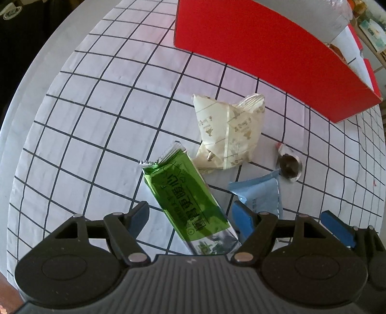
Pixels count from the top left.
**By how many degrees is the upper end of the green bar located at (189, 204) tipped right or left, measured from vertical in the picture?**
left by 32 degrees

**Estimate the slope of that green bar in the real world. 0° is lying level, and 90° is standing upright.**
0 degrees

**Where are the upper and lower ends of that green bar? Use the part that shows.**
(156, 150) and (223, 256)

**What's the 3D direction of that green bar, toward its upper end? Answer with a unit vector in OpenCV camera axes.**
x=-0.52, y=-0.85, z=0.08

